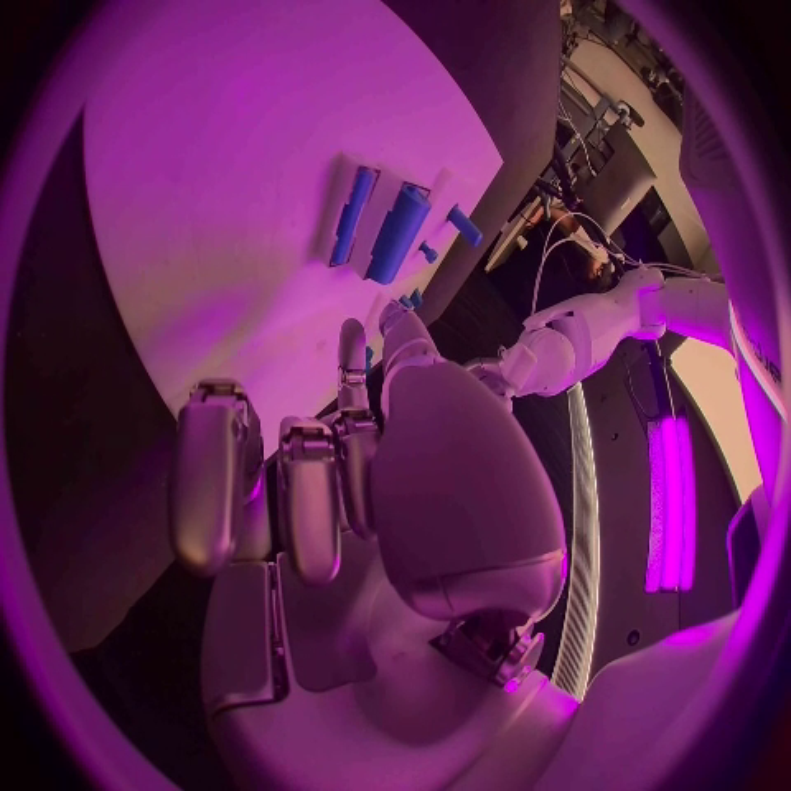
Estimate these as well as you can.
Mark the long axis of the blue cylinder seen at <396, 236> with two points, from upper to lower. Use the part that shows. <418, 190> and <375, 281>
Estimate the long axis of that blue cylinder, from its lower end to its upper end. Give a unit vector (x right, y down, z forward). (0.45, -0.44, -0.77)
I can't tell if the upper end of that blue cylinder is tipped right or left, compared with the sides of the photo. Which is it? right
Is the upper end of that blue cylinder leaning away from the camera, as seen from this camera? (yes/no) no
